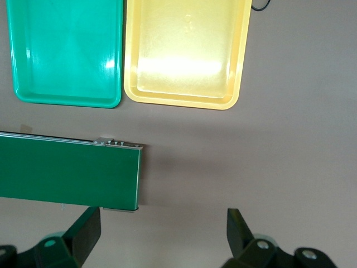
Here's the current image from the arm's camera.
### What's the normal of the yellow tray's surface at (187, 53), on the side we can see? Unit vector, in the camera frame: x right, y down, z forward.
x=-0.02, y=0.20, z=-0.98

